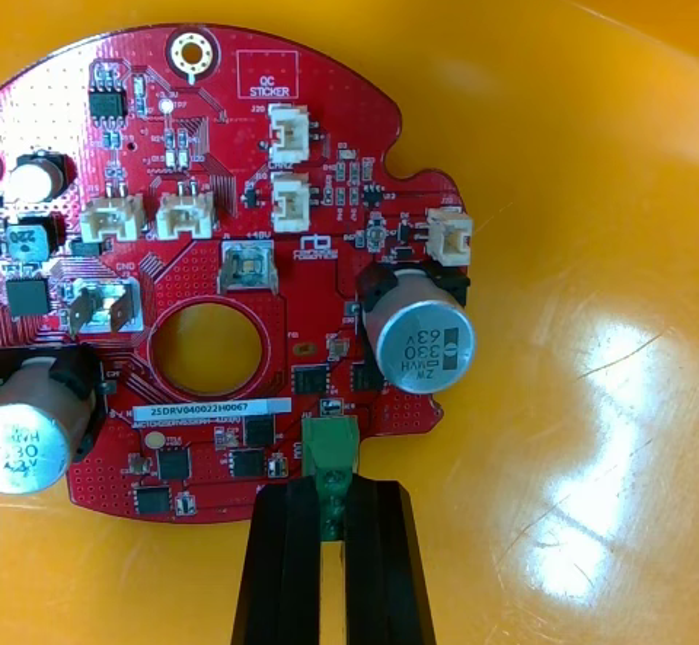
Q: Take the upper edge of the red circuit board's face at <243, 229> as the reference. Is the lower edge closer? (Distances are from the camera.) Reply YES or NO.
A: NO
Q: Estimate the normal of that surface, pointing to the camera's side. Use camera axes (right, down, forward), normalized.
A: (0.17, 0.36, -0.92)
